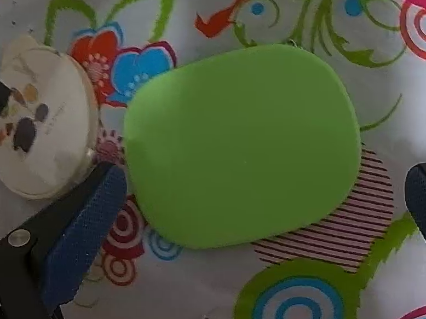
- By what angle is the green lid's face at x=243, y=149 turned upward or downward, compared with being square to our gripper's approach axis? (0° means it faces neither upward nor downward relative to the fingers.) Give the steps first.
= Normal (right, down, forward): [-0.23, 0.00, -0.97]
Fingers: [0.14, -0.50, 0.85]
Result: Up by 30 deg.
